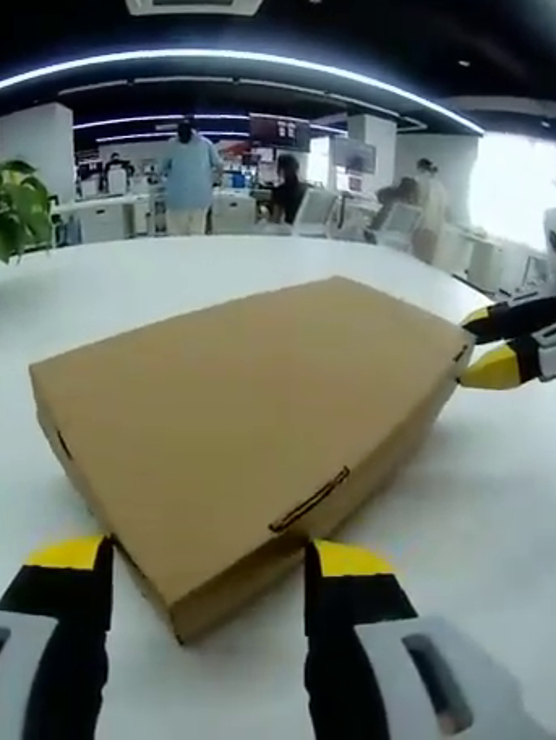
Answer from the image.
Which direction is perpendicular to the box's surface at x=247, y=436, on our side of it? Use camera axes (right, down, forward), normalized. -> x=0.14, y=-0.83, z=-0.54
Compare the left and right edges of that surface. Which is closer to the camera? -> Left
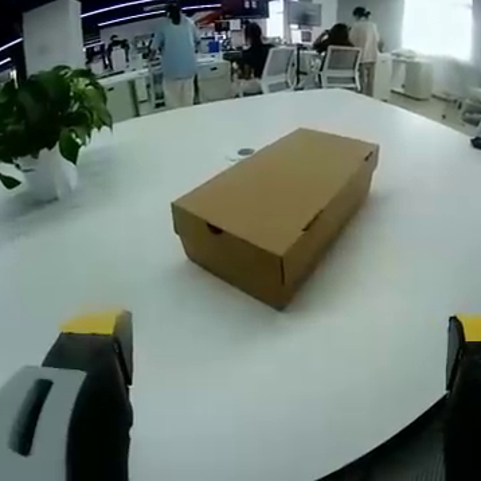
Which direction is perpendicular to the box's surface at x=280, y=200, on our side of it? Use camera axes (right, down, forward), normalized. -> x=-0.11, y=-0.75, z=-0.65
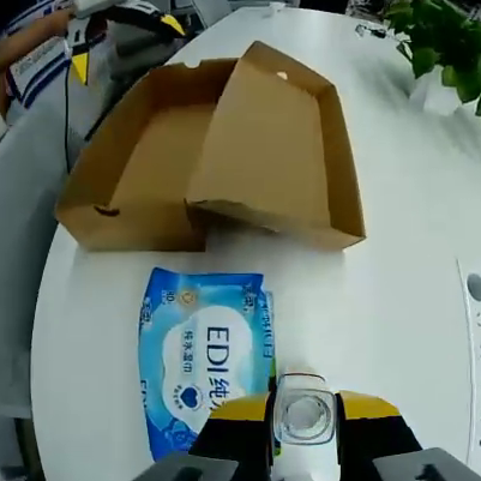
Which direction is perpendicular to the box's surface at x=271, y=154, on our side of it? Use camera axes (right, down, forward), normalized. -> x=0.43, y=-0.38, z=-0.82
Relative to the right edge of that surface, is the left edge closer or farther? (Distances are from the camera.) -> Closer
